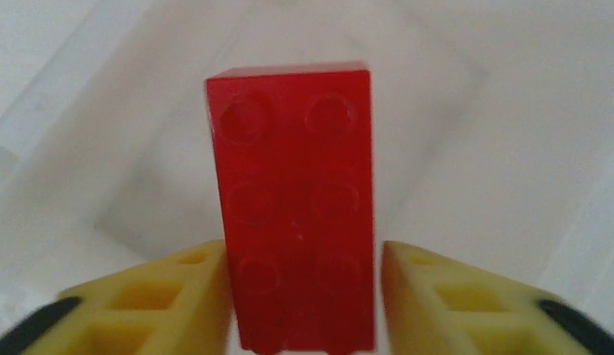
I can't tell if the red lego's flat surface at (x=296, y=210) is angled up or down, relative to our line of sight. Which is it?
down

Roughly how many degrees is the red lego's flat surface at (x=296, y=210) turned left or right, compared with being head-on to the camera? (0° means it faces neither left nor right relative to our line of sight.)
left by 4 deg

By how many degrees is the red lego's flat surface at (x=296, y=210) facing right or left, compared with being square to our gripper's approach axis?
left by 2 deg

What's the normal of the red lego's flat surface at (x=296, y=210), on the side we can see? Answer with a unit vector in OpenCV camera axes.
x=-0.04, y=0.34, z=-0.94

